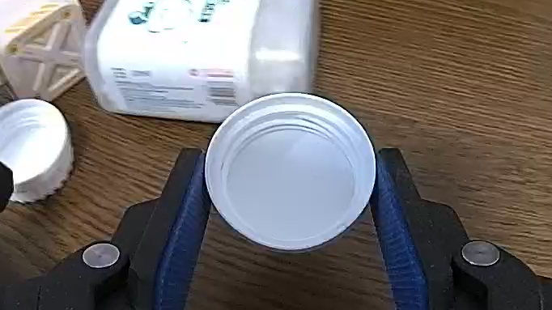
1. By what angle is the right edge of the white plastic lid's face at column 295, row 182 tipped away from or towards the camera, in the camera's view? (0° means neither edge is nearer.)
2° towards
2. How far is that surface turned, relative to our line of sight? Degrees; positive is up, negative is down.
22
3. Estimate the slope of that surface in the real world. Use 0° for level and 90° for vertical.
9°
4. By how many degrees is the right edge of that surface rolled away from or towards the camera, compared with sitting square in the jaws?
3° towards
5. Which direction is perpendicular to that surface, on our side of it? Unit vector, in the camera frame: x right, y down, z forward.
[-0.07, -0.43, -0.90]
